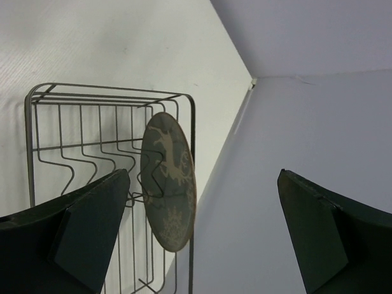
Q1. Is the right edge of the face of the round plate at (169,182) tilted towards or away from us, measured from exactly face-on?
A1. towards

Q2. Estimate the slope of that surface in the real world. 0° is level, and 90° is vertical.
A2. 75 deg

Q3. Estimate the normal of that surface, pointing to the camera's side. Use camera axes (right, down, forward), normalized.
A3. (-0.82, 0.04, -0.57)

